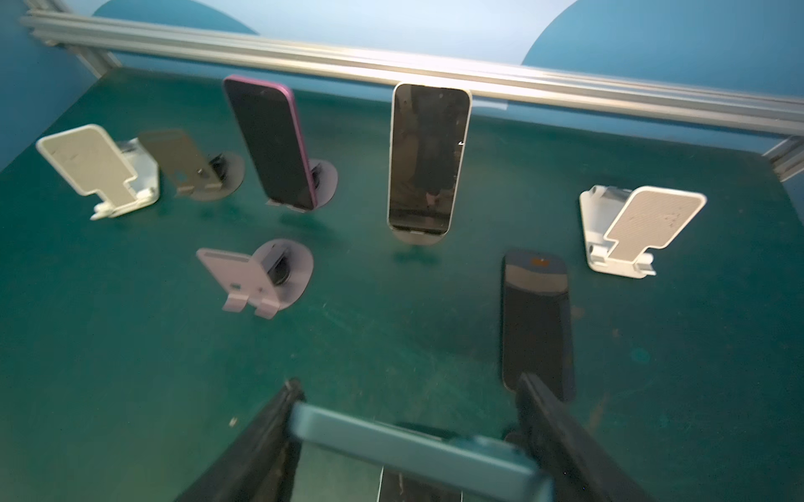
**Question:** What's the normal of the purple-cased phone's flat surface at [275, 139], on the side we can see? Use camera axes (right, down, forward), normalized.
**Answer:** (-0.26, 0.75, -0.61)

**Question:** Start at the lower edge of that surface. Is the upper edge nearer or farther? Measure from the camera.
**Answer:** Nearer.

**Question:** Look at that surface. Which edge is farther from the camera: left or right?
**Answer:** The left edge.

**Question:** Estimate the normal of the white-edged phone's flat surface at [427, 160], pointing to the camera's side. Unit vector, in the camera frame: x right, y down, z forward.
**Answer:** (-0.14, 0.59, -0.80)

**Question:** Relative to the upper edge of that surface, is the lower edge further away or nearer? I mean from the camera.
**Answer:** Further away.

